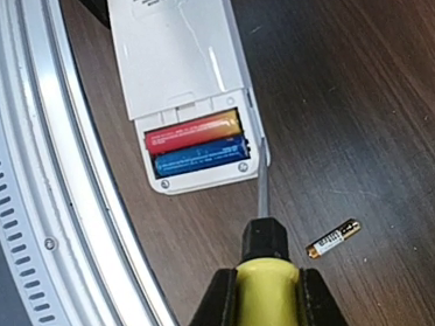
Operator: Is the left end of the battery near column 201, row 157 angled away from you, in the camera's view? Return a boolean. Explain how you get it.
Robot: Ends: left column 154, row 168; right column 247, row 145
Axis, right to left (right, down, forward): x=-0.90, y=0.22, z=0.37
Result: true
